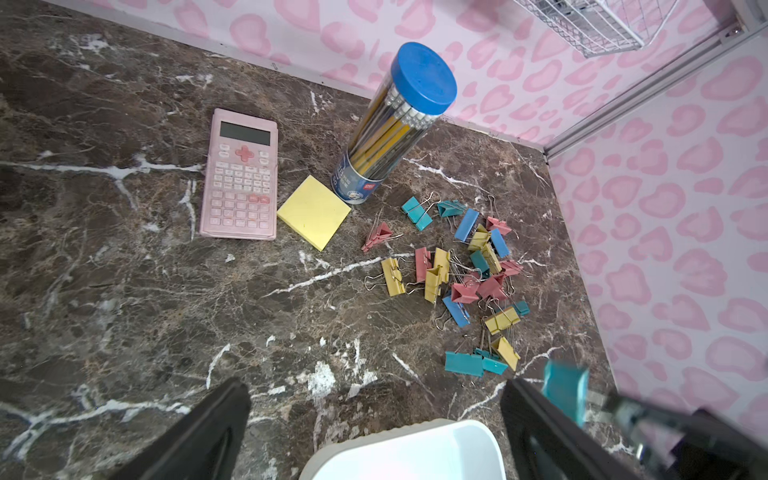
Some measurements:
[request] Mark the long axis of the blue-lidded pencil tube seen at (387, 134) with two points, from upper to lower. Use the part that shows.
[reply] (440, 56) and (342, 199)
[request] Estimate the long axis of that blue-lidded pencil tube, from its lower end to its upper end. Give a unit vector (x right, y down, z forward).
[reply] [0.47, -0.35, -0.81]
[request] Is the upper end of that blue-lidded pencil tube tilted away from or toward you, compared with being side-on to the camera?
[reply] Toward
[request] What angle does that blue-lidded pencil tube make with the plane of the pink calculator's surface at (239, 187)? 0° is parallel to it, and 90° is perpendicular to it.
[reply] 88°
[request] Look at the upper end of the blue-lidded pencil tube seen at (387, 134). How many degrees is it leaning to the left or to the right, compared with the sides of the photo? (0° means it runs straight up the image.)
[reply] Right by 34°
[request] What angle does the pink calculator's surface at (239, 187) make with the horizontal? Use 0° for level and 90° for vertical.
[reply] 0°
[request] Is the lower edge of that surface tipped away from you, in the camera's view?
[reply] No
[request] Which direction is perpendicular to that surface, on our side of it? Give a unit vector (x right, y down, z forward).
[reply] [0.46, -0.32, -0.83]
